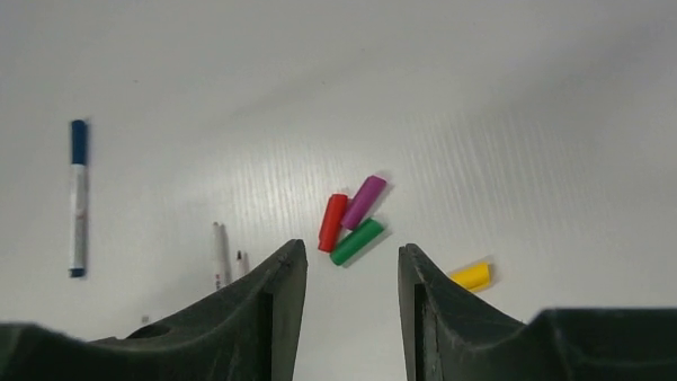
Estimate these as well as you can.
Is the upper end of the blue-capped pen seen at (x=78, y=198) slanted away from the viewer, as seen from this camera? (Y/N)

Y

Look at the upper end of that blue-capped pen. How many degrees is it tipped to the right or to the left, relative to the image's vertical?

1 degree right

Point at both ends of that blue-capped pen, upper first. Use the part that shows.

(x=80, y=120) and (x=77, y=277)

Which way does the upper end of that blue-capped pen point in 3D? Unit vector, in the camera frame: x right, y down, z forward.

x=-0.09, y=-0.97, z=0.21

